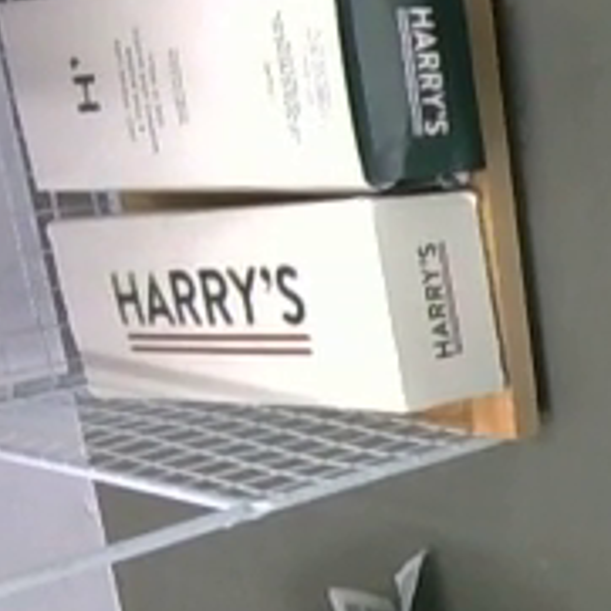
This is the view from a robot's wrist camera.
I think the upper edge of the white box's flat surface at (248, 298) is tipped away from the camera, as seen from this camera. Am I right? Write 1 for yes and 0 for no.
0
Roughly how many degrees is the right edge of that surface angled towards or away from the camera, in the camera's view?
60 degrees towards.
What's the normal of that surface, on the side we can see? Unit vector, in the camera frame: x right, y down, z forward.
[-0.84, 0.17, -0.52]
